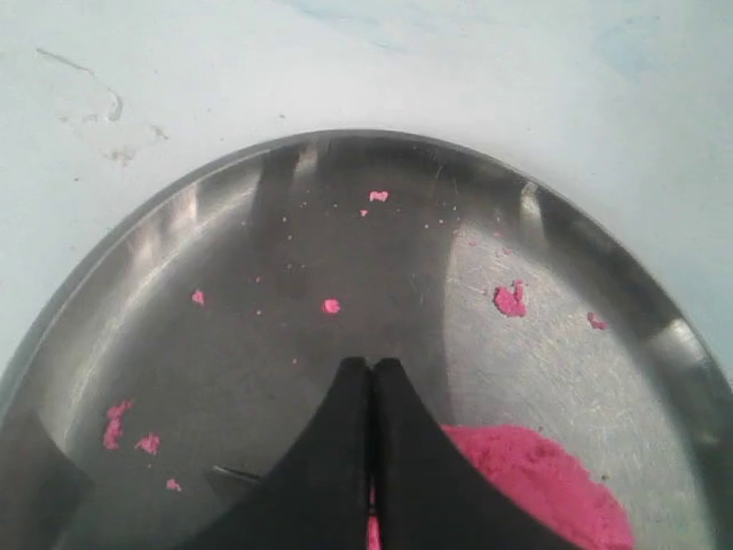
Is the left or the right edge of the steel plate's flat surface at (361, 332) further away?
right
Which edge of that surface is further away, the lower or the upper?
upper
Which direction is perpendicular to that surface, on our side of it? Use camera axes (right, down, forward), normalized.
x=0.41, y=-0.40, z=-0.82
